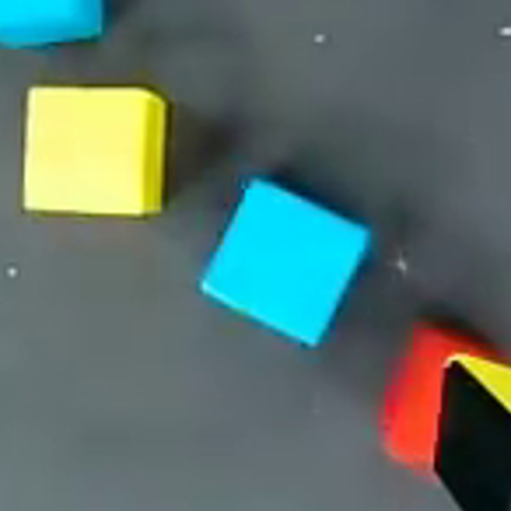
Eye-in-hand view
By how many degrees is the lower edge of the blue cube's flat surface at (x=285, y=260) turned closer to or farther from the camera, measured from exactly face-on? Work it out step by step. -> Normal (right, down, forward): x=-0.09, y=0.07, z=-0.99
Result: 5 degrees farther
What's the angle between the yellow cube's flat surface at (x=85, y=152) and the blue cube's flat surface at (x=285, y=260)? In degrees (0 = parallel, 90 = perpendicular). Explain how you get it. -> Normal (right, down, forward): x=-0.05, y=0.08, z=-1.00
Other normal: x=-0.09, y=0.07, z=-0.99
Result: 2 degrees
